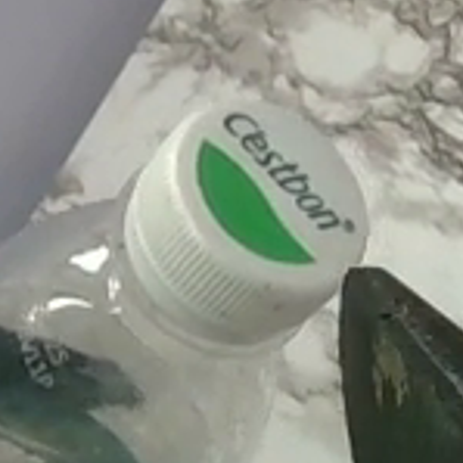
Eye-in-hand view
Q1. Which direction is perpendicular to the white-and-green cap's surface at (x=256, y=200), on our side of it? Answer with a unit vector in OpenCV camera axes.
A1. (0.44, -0.48, -0.76)

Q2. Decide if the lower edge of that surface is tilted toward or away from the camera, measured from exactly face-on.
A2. toward

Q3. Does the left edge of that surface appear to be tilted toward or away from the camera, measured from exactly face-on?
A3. toward

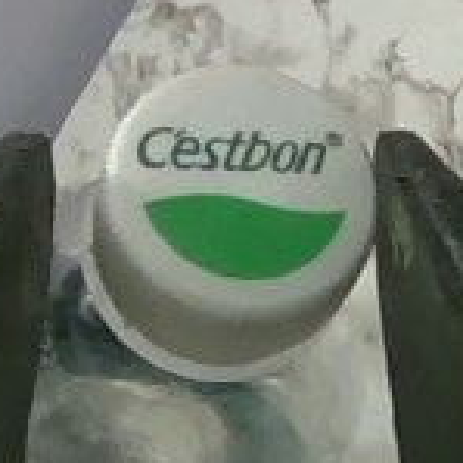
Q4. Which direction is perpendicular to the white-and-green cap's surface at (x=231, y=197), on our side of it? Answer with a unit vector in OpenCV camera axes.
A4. (0.18, -0.30, -0.94)

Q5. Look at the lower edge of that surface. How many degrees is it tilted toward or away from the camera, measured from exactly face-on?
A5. 19 degrees toward

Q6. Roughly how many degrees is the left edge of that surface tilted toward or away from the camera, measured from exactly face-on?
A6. 11 degrees toward

